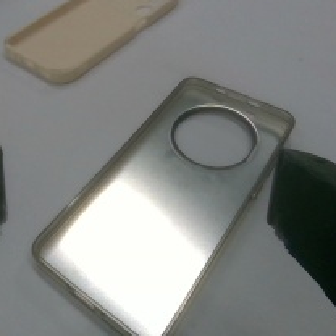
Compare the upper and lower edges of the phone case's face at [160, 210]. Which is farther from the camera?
the upper edge
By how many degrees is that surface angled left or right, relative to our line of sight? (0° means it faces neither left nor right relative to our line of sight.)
right by 4 deg
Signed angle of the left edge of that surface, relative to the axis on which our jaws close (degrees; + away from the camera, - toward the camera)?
4
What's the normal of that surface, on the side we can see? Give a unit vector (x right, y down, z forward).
[0.07, -0.59, -0.80]
